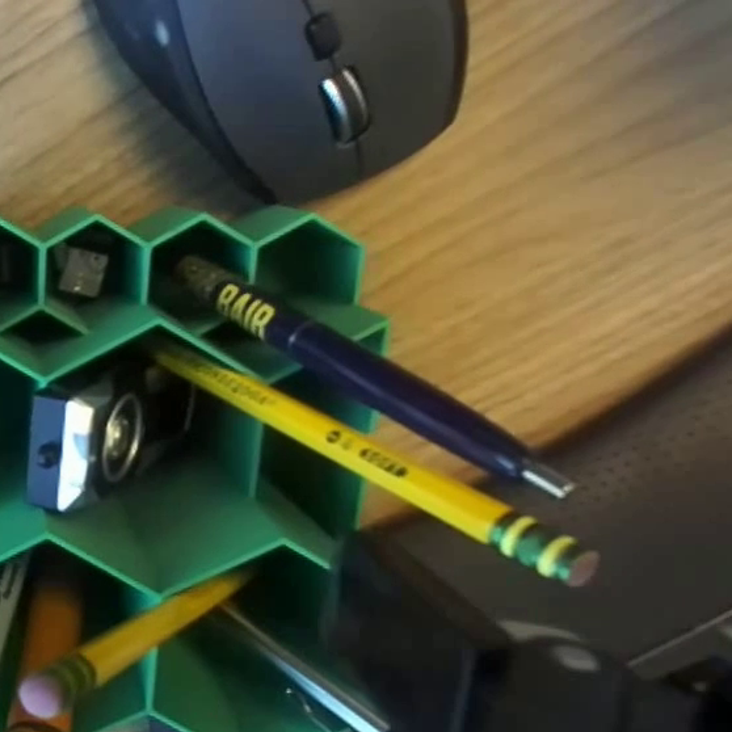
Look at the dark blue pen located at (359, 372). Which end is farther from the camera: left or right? left
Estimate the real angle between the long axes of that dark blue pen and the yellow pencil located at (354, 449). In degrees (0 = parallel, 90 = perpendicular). 6 degrees
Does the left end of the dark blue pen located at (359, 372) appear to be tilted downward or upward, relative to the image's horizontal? up
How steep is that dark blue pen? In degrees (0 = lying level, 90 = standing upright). 60 degrees
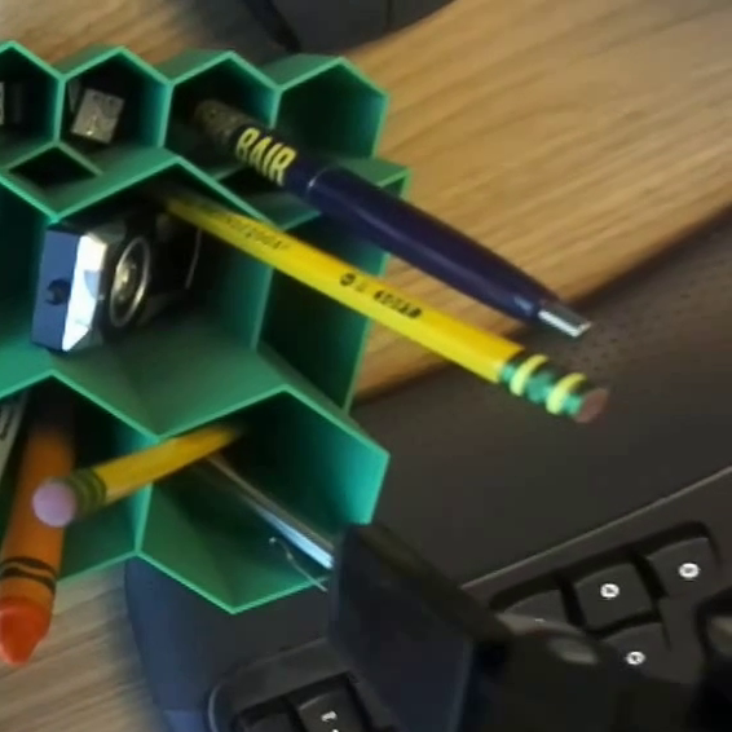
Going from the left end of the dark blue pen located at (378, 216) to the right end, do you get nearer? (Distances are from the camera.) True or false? true
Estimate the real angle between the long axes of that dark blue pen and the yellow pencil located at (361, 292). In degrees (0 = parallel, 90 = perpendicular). 6 degrees
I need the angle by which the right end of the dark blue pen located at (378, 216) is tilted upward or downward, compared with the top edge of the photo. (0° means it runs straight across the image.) down by 30 degrees
